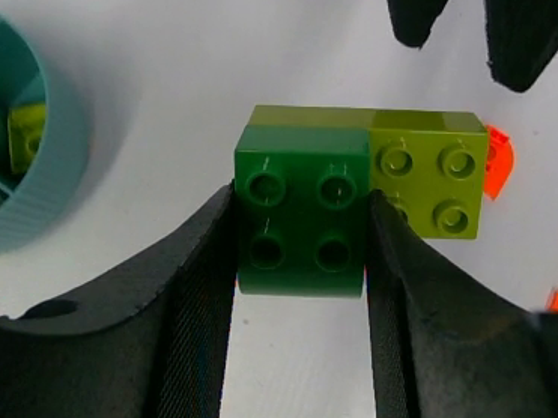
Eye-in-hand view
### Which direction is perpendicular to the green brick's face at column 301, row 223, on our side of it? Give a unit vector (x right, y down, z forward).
x=-0.06, y=0.37, z=-0.93

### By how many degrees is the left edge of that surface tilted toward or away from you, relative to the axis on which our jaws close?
1 degree toward

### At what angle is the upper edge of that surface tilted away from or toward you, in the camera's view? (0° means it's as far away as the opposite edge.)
23 degrees toward

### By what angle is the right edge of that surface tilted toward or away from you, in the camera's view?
2 degrees toward

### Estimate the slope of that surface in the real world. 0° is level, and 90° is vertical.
29 degrees

